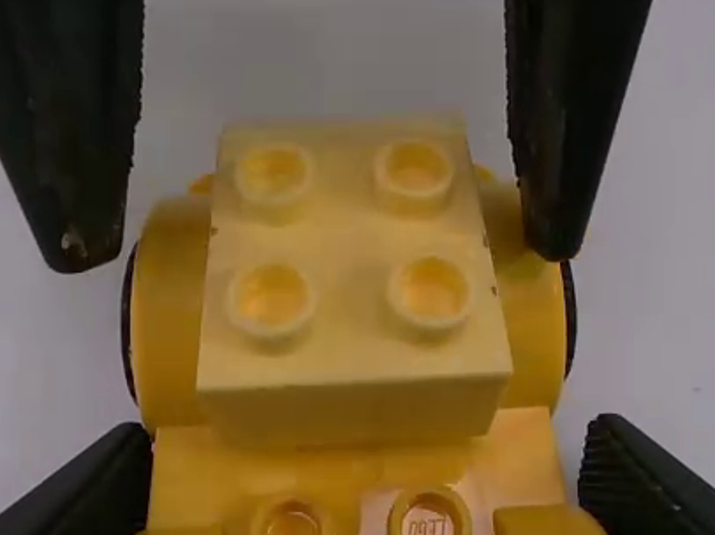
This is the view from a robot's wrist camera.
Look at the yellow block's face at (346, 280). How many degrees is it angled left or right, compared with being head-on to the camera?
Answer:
1 deg left
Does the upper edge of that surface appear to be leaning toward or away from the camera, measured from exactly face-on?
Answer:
away from the camera
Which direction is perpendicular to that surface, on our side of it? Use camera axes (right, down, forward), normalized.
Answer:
[-0.01, -0.48, -0.88]
